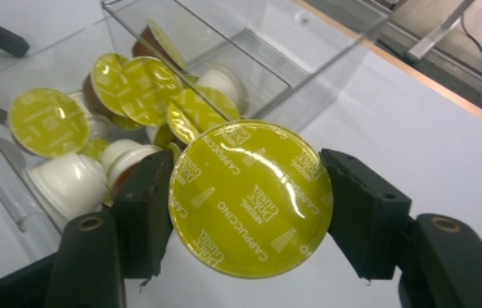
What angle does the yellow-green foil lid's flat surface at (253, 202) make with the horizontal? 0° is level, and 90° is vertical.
14 degrees
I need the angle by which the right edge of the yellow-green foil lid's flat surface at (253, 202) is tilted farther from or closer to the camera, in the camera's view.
farther by 7 degrees
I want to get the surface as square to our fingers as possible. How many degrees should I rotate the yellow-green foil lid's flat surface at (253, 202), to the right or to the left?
0 degrees
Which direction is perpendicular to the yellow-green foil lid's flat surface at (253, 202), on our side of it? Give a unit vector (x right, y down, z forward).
x=0.07, y=-0.27, z=-0.96
